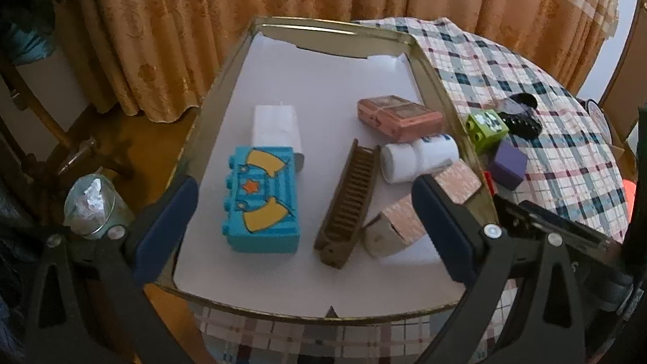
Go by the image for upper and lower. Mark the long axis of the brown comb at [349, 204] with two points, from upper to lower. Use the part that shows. [368, 142] and [328, 265]
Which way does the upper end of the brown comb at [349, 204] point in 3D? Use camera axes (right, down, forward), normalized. x=0.31, y=-0.77, z=0.55
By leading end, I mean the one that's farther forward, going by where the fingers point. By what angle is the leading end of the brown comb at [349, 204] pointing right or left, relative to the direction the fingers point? right by 23 deg
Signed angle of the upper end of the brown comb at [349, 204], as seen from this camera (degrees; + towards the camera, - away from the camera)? -33
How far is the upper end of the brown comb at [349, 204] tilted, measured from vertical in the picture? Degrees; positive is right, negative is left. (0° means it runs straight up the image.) 18
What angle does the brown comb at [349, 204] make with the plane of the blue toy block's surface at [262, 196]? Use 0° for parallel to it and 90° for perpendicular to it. 0 deg
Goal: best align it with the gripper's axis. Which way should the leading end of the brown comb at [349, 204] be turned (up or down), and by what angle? turn it down by 23 deg
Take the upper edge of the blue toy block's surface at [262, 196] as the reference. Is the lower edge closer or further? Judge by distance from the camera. closer
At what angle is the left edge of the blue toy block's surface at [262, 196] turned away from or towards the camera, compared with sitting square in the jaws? towards by 4 deg
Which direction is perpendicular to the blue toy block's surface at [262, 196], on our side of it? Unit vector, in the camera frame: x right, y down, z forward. x=0.14, y=-0.53, z=-0.84
